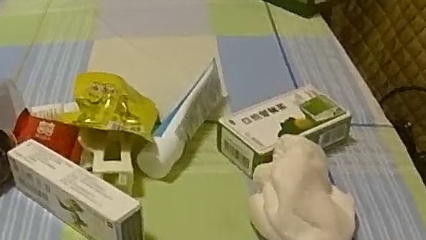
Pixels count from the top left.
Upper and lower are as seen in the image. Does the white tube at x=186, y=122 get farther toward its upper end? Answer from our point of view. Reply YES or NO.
YES
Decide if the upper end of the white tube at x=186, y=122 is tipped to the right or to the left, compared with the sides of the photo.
right
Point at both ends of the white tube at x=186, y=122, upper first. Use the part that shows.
x=227, y=67 and x=145, y=176
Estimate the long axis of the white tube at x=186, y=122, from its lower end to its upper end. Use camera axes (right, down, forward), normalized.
(0.37, -0.52, 0.77)
